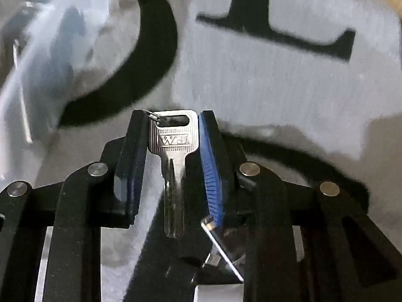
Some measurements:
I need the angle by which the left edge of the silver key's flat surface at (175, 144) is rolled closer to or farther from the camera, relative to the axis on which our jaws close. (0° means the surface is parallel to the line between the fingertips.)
8° farther
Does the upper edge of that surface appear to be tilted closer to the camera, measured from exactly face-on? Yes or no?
no
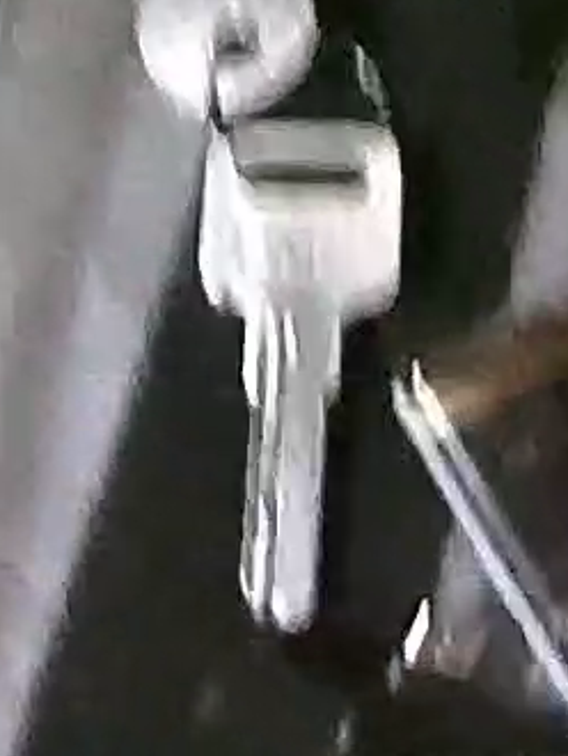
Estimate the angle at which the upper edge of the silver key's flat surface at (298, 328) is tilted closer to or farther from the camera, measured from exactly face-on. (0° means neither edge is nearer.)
5° farther
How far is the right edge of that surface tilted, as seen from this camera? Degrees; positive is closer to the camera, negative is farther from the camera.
13
